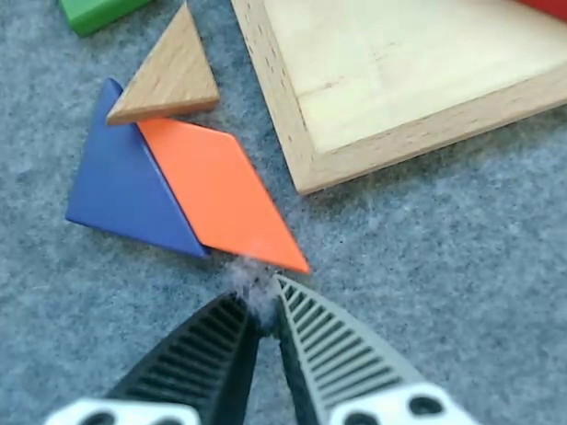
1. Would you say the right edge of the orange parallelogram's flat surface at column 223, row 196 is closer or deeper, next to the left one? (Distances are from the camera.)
closer
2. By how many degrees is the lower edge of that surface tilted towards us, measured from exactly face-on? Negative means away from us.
7
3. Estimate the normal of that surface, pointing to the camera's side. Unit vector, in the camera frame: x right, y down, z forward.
x=-0.11, y=-0.08, z=-0.99
